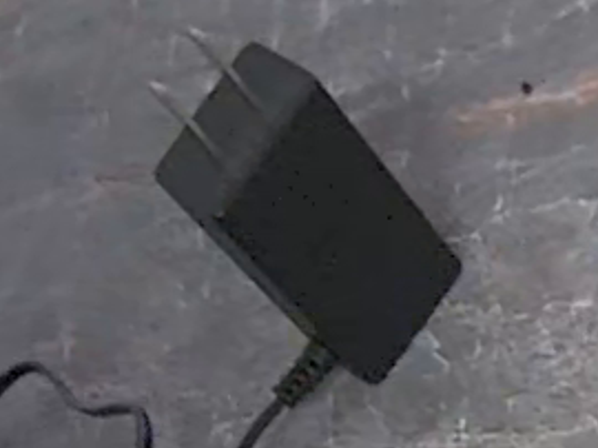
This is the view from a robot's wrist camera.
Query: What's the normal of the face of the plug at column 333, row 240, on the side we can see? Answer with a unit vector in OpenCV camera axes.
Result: [0.57, 0.13, -0.81]
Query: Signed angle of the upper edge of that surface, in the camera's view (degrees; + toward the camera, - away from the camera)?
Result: 10
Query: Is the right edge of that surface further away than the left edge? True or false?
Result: true
